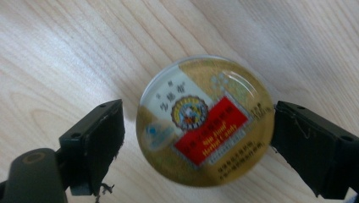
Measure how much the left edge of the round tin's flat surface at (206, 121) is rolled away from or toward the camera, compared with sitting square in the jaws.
2° toward

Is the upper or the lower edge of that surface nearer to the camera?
Upper

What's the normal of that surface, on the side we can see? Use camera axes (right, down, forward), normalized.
x=0.03, y=0.26, z=-0.96

